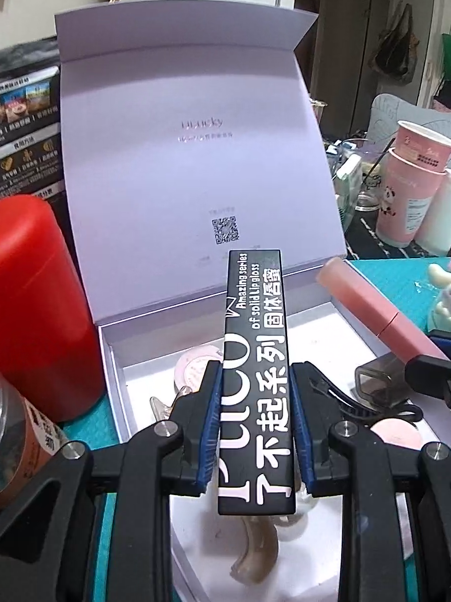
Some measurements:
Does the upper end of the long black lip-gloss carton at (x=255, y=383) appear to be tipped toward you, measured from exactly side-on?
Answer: Nope.
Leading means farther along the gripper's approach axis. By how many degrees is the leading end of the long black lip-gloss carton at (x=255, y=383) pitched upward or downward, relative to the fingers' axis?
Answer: Upward by 36°.
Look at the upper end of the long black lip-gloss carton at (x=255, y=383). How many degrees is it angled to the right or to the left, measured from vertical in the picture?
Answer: 0°.
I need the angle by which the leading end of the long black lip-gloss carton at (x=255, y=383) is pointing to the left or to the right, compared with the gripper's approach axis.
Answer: To the right by 1°.
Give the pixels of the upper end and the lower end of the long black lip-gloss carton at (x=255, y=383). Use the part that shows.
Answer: (x=256, y=249) and (x=254, y=515)
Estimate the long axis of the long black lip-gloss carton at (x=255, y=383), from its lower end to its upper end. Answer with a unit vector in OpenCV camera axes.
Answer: (0.06, -0.80, 0.60)
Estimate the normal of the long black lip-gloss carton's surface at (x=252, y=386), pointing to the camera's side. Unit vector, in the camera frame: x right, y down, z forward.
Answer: (-0.09, -0.60, -0.79)
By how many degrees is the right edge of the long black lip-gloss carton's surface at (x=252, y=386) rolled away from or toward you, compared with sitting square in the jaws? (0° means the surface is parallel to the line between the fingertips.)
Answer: Toward me by 2°.
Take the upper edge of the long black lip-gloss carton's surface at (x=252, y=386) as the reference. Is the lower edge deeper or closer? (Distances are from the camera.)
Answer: Closer.
